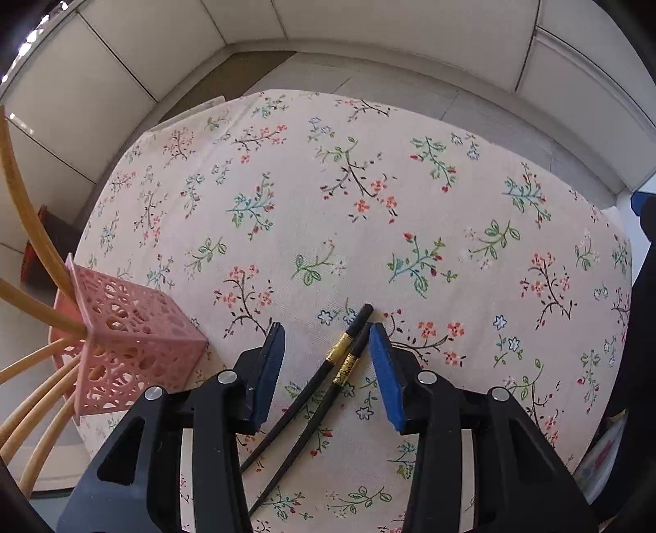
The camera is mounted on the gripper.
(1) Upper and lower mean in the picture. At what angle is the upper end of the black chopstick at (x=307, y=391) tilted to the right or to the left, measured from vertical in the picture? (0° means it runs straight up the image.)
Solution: To the right by 38 degrees
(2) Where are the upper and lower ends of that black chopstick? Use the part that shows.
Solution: (x=370, y=305) and (x=240, y=471)
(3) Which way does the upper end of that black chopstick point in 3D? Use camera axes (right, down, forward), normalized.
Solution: [0.57, -0.82, 0.09]
